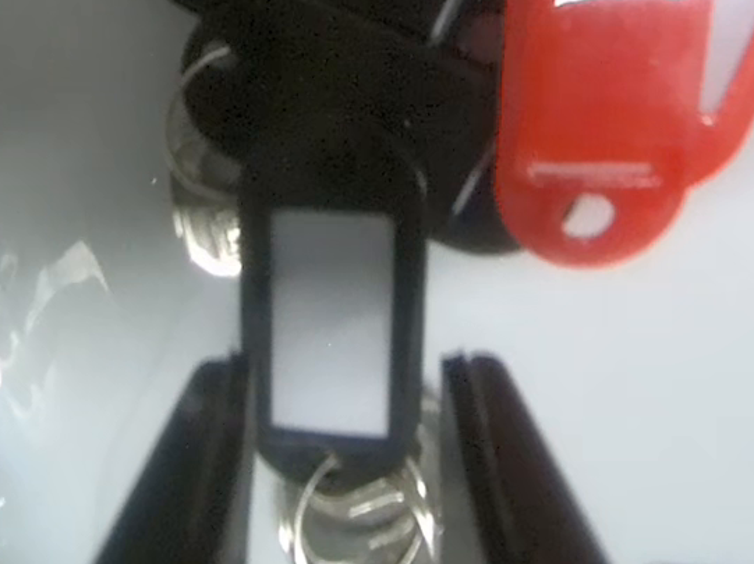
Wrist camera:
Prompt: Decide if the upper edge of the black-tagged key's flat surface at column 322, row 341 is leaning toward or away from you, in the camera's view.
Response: toward me

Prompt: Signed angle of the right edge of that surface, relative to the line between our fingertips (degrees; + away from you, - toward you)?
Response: -5

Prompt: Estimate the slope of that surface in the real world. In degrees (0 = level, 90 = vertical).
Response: 5°

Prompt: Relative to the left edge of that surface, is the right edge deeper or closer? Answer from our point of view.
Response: closer

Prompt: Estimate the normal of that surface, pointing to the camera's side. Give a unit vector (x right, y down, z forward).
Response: x=-0.08, y=0.51, z=-0.85

